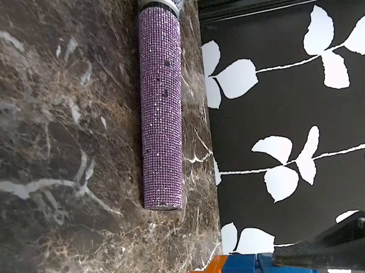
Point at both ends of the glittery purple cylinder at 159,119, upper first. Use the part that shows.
157,5 and 162,209
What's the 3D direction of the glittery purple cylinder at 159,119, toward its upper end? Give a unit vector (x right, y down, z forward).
[0.01, -0.94, 0.34]
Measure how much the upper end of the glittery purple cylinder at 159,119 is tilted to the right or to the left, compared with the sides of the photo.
To the left by 1 deg
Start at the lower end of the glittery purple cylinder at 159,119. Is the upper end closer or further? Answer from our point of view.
Further
